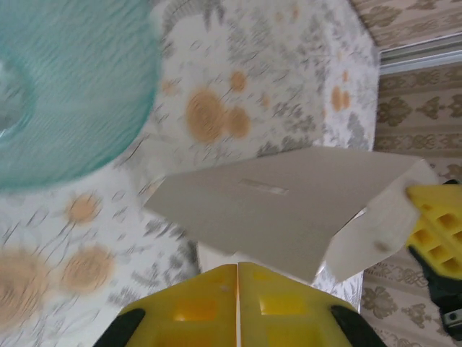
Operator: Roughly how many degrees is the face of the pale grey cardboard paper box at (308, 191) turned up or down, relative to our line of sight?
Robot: 72 degrees up.
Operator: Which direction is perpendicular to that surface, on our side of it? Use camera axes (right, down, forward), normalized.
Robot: [-0.02, -0.97, -0.25]
